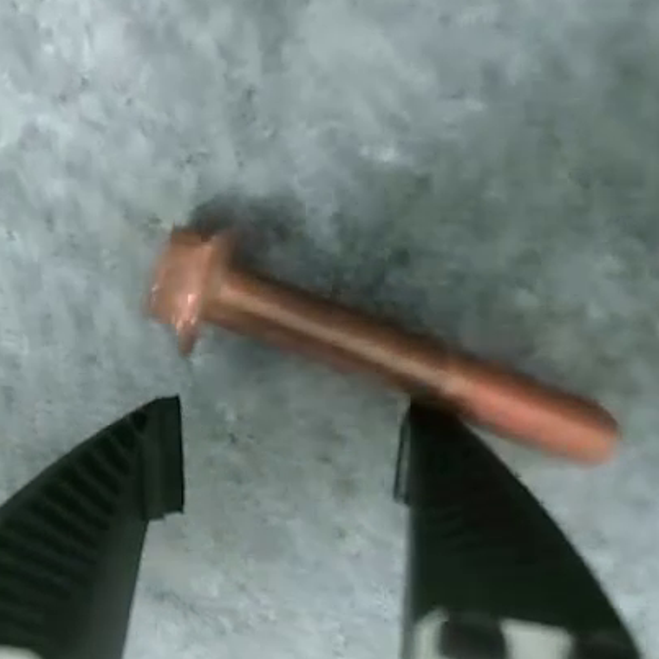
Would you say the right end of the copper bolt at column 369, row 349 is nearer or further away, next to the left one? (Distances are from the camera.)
Further away.
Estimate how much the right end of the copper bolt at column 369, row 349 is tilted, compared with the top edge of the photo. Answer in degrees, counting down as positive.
21
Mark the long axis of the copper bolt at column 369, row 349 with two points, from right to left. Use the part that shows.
column 618, row 442 and column 154, row 268
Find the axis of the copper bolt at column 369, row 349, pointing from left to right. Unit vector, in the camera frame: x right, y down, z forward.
x=0.91, y=0.34, z=0.23
